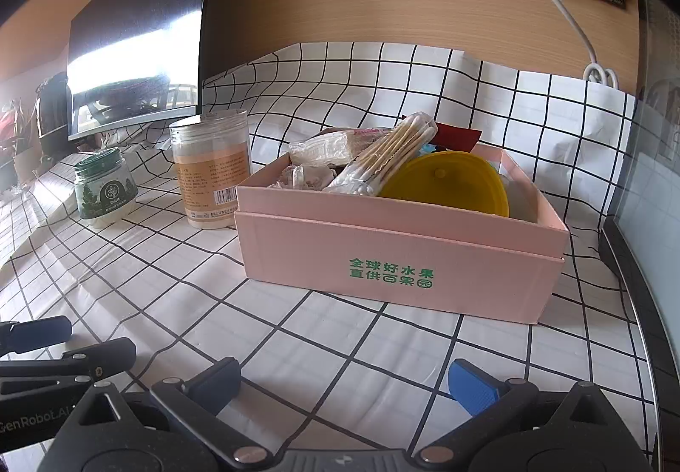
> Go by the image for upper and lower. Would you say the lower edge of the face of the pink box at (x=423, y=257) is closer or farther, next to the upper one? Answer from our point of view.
farther
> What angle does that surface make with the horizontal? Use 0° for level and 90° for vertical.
89°
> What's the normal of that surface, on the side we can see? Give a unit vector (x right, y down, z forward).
(-0.24, 0.50, -0.83)
